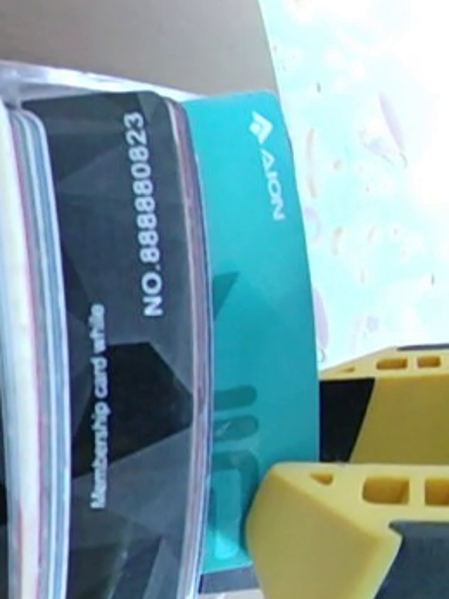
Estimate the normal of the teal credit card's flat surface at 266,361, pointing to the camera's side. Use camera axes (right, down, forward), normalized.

[0.27, 0.16, -0.95]

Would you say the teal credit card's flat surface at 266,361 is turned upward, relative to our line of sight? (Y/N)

N

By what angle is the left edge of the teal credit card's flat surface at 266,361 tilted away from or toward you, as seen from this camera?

19° toward

